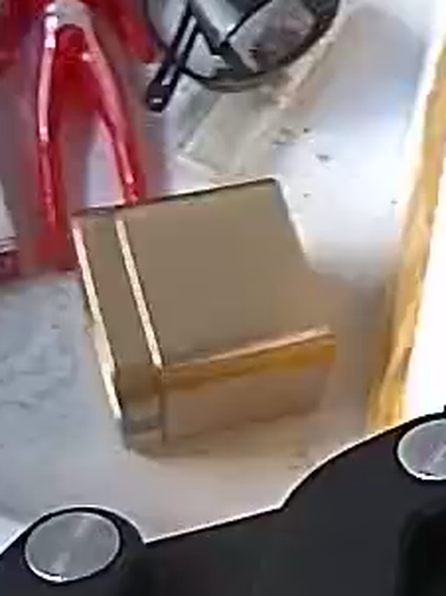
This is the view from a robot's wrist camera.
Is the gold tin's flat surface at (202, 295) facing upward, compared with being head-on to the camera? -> yep
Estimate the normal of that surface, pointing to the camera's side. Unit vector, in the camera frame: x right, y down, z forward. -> [0.08, -0.40, -0.91]
